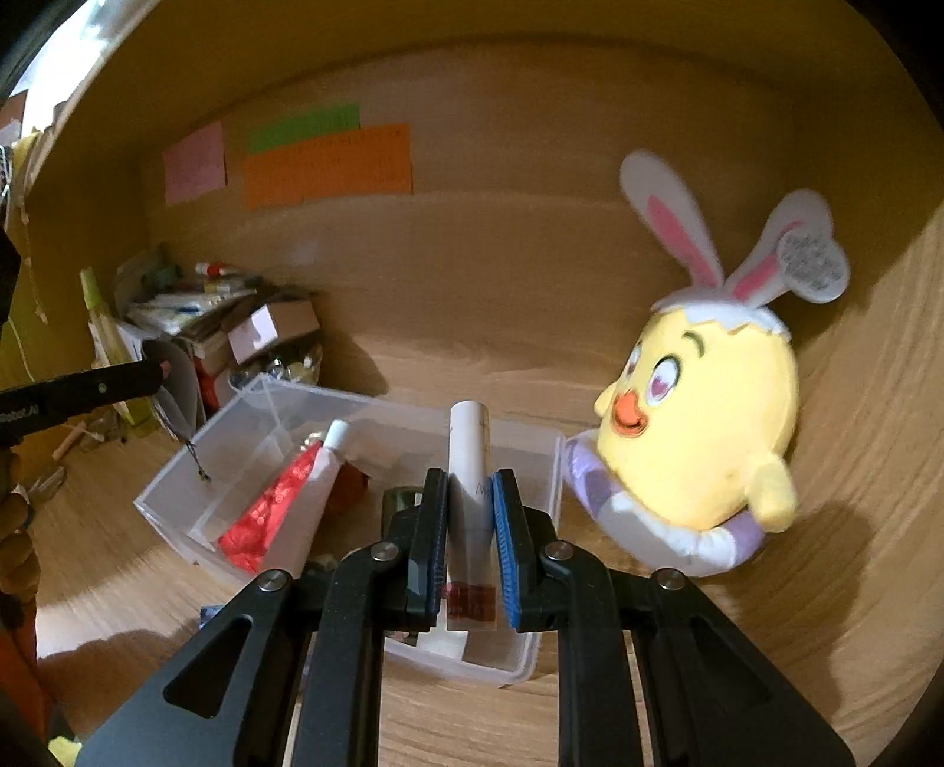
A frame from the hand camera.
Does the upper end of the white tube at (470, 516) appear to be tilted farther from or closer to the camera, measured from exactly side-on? farther from the camera
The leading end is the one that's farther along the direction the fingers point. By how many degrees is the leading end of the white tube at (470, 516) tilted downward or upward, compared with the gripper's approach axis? upward by 38°
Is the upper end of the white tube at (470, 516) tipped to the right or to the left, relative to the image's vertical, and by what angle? to the left by 1°
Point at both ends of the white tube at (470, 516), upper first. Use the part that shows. (467, 400) and (472, 630)
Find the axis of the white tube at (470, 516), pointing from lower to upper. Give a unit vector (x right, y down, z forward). [-0.02, -0.78, 0.62]
